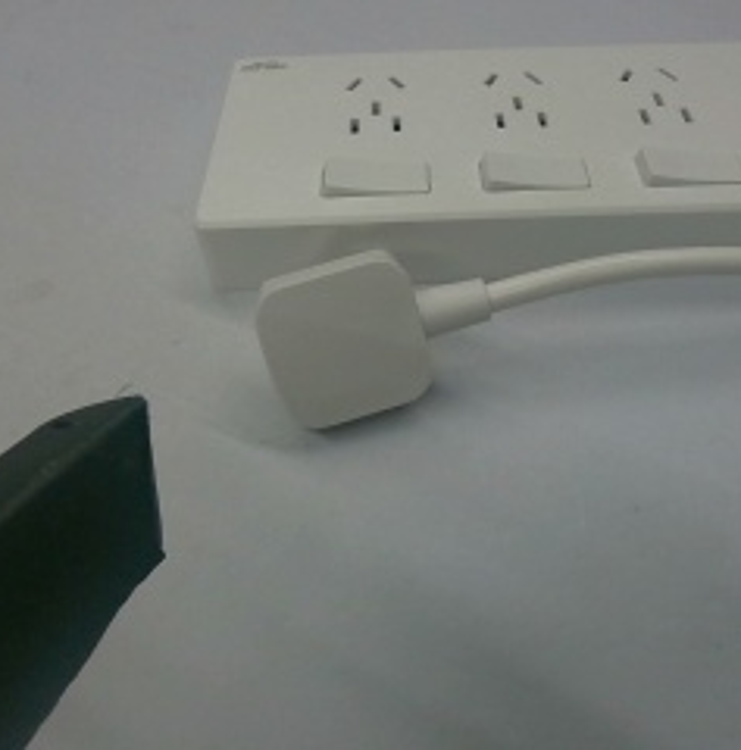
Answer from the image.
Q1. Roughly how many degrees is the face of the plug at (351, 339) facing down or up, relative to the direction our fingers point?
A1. 3 deg down

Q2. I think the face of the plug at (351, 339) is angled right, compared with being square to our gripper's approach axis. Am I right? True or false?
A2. True

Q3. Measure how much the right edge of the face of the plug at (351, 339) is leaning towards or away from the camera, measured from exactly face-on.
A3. 6 deg away

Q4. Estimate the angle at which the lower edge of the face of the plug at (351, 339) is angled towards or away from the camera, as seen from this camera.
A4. 17 deg away

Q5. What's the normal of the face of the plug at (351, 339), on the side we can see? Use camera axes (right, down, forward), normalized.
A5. x=0.13, y=0.35, z=-0.93

